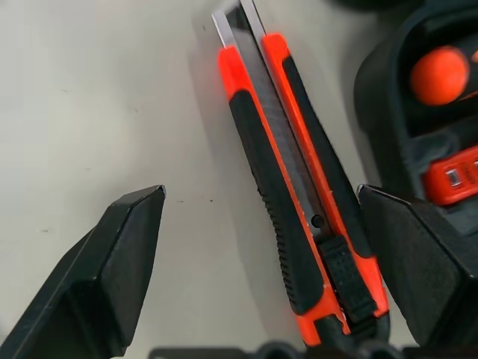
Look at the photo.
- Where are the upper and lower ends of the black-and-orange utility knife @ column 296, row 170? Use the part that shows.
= column 231, row 4 and column 363, row 345
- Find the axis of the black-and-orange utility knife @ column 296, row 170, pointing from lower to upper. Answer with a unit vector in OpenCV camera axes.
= [-0.35, -0.93, 0.06]
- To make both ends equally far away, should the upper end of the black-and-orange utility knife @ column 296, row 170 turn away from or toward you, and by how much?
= turn it toward me by 2 deg
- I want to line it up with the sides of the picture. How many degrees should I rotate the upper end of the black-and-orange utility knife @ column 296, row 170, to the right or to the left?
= turn it right by 21 deg
